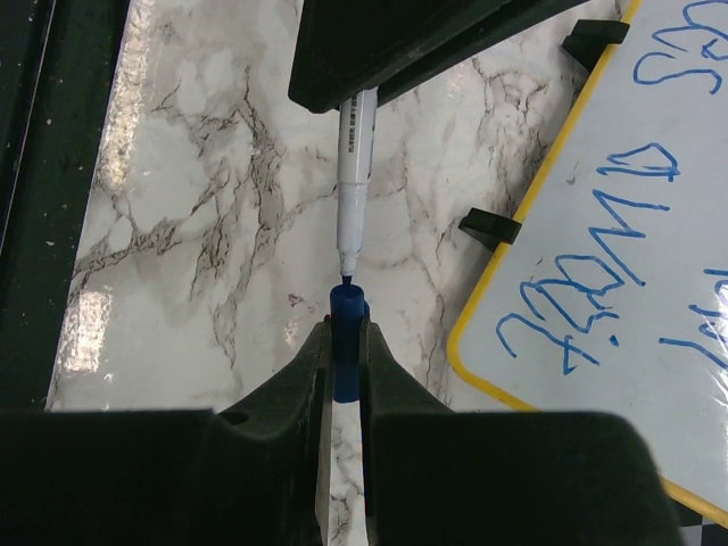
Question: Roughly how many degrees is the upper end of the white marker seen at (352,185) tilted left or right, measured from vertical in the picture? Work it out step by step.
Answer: Ends: upper (358,87); lower (347,277)
Result: 3 degrees right

